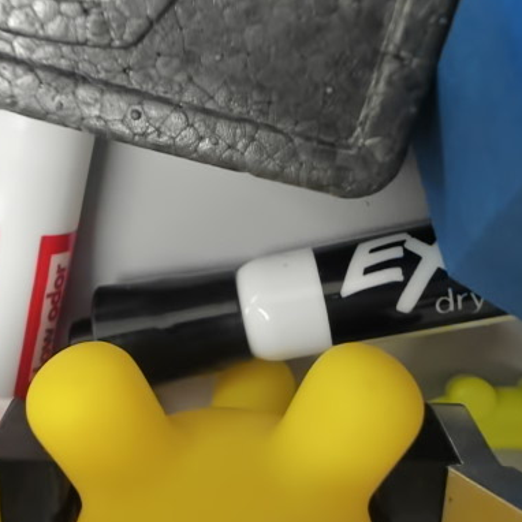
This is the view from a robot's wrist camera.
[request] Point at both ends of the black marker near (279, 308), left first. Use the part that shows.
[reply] (72, 349) and (493, 266)
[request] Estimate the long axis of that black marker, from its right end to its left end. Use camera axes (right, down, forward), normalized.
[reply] x=-0.98, y=0.20, z=0.07
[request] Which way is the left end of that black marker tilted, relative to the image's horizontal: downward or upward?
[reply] down
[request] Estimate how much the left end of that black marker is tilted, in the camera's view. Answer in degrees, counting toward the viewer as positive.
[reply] -4
